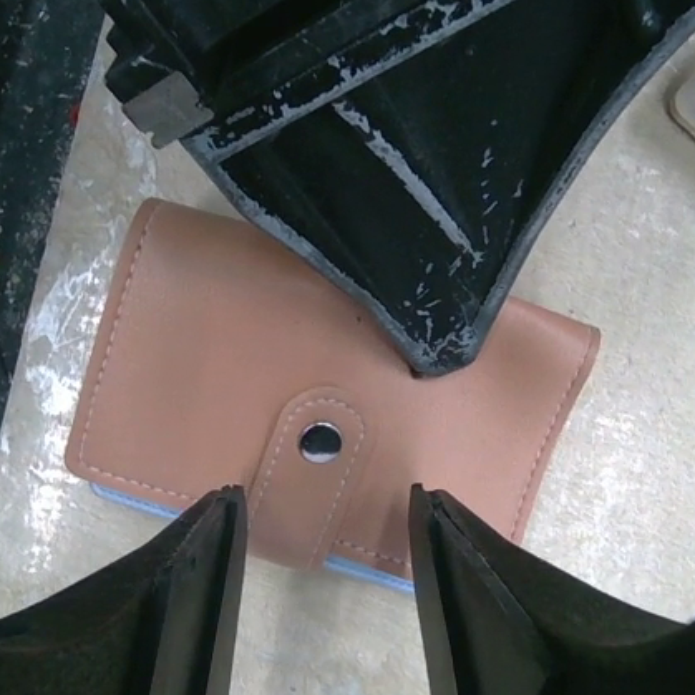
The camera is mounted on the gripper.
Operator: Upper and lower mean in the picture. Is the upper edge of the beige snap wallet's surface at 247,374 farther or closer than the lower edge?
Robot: Closer
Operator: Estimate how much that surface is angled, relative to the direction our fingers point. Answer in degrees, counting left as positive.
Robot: -1
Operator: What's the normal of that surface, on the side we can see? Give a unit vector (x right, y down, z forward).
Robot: [0.04, 0.12, -0.99]
